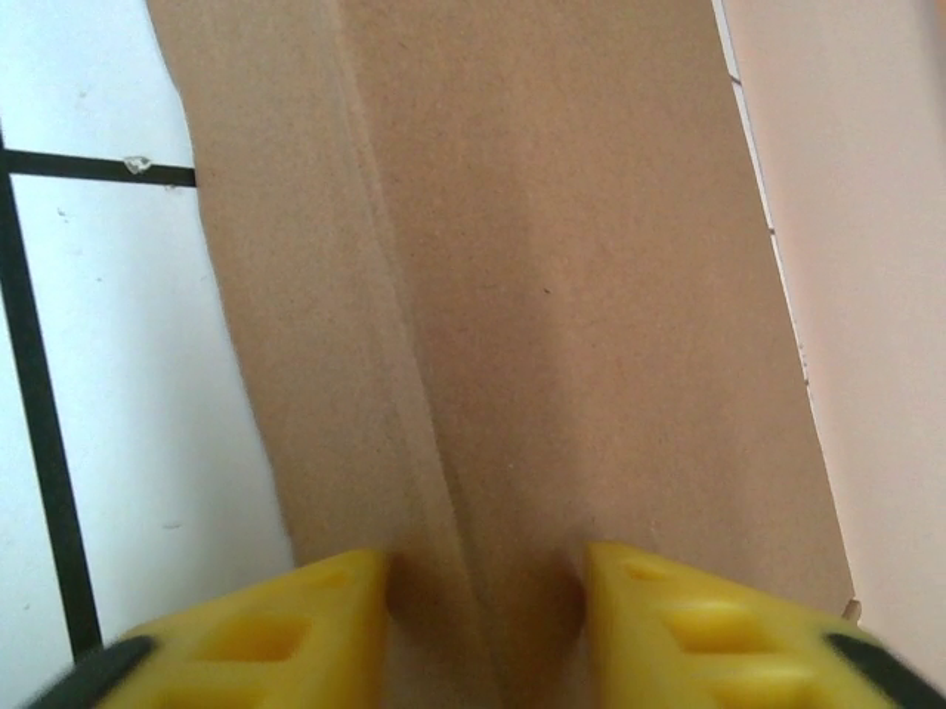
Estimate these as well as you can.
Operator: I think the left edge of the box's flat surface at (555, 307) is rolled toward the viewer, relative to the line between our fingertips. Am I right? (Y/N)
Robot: Y
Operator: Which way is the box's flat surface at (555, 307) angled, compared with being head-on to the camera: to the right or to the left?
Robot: Right
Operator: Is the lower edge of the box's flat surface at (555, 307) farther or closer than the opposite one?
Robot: Closer
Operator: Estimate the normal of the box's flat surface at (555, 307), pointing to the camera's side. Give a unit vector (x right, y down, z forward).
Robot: [0.68, -0.17, -0.71]
